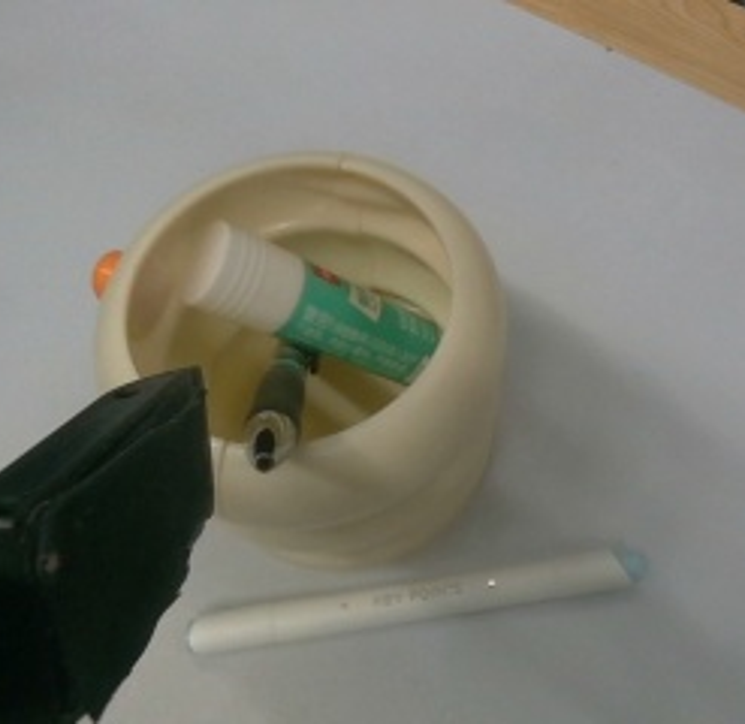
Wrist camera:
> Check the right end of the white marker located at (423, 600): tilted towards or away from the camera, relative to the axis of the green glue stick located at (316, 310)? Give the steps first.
Ends: right (645, 565); left (188, 636)
Axis, left to right (right, down, forward): x=0.99, y=-0.14, z=-0.07
Other ends: right (430, 359); left (193, 257)
Other axis, left to right: x=0.77, y=0.31, z=0.55
Result: Towards
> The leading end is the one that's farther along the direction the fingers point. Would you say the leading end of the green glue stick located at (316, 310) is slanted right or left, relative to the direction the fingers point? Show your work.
Ends: right (430, 359); left (193, 257)
Axis, left to right (right, down, forward): x=0.77, y=0.31, z=0.55
Fingers: x=0.10, y=-0.31, z=0.95
Result: Right
